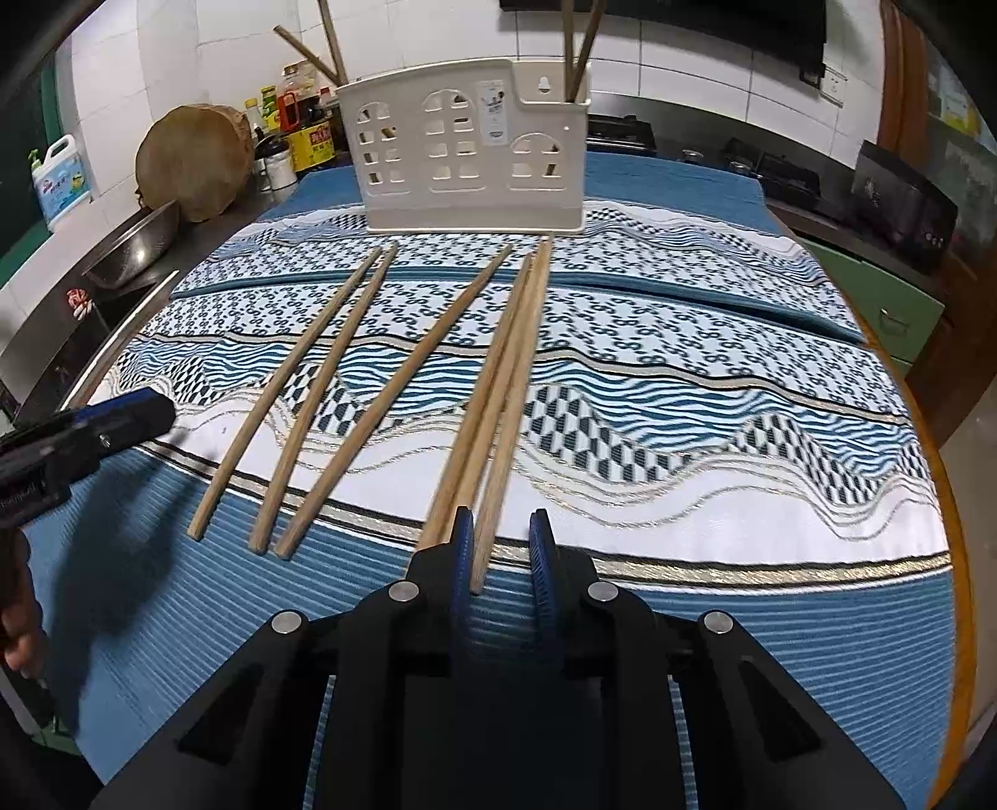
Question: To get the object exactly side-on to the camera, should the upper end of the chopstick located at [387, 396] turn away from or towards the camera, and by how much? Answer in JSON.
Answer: {"turn": "towards", "degrees": 34}

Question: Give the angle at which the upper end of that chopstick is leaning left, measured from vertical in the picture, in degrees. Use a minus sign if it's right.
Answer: -37

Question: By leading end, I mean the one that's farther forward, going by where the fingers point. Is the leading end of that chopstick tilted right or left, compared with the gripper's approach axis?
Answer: right

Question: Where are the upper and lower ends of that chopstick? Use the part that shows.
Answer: [511, 246] and [280, 557]

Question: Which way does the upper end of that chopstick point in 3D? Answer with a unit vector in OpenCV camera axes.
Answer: (0.40, -0.73, 0.56)

